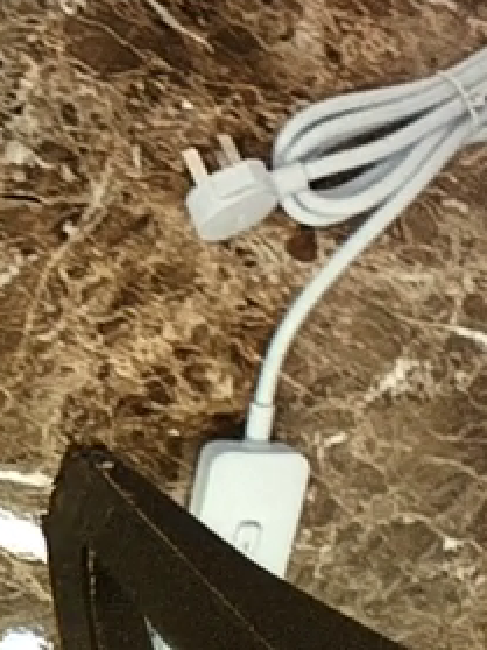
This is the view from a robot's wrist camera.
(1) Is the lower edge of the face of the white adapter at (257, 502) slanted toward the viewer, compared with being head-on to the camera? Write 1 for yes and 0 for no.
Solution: 0
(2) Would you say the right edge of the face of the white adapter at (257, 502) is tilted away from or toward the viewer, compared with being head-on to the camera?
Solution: Away
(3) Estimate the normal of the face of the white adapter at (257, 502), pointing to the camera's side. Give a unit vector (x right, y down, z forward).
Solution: x=0.28, y=0.09, z=-0.96
